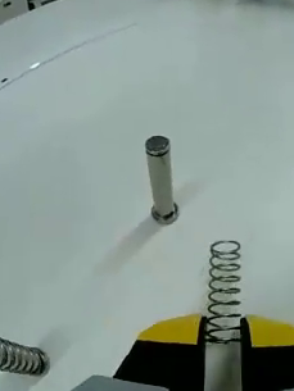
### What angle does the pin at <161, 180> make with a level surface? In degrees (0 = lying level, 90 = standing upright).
89°

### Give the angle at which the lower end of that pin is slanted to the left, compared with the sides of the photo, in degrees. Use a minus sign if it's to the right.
-6

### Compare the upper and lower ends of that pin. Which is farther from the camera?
lower

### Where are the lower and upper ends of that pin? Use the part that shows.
<166, 223> and <156, 136>

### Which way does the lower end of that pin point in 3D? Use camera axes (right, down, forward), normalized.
x=0.12, y=0.61, z=0.79

